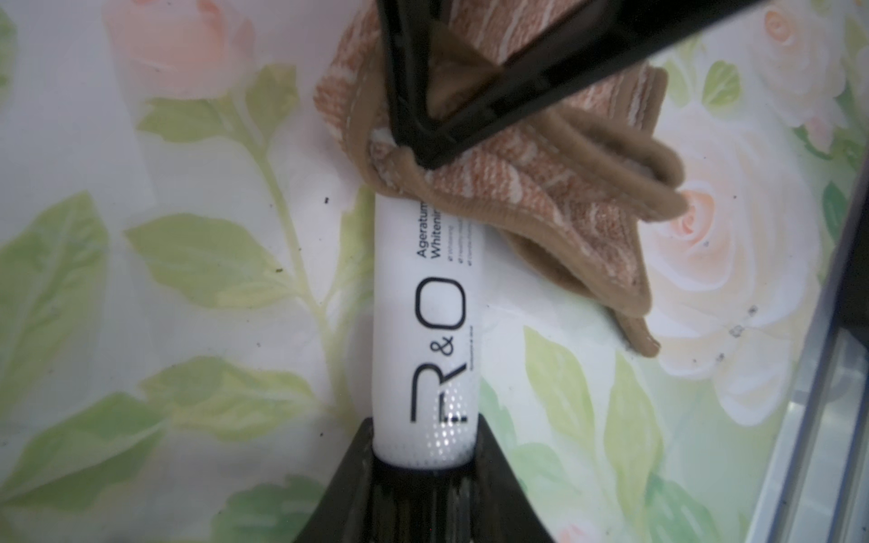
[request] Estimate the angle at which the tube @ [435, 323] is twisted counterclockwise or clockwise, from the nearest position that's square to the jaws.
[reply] Clockwise by 1 degree
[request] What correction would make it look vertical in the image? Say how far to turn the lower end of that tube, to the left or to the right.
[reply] 0 degrees
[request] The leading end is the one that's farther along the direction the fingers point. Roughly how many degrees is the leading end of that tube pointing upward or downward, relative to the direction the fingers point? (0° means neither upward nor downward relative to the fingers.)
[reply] Upward by 48 degrees
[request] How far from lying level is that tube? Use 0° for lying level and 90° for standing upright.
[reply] 5 degrees
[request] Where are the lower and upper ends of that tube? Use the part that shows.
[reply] [434, 470] and [435, 196]
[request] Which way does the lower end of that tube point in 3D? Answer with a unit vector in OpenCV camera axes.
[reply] (-0.01, 0.97, -0.25)
